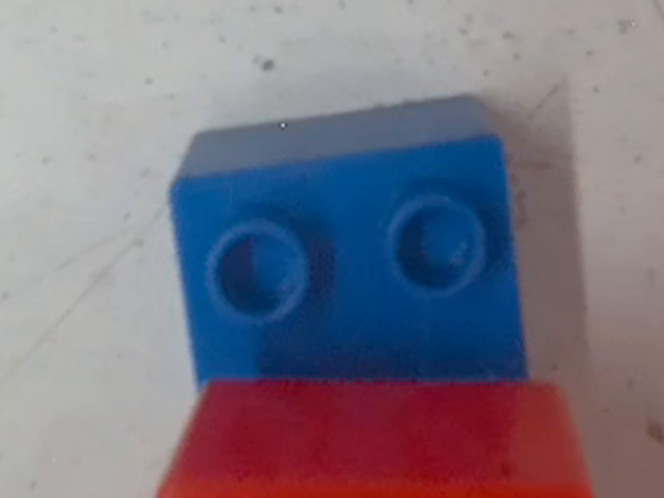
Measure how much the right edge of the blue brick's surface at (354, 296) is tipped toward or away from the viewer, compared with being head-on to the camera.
0°

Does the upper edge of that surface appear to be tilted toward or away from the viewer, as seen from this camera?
toward the viewer

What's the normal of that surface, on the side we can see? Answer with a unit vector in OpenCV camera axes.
(-0.02, 0.25, -0.97)

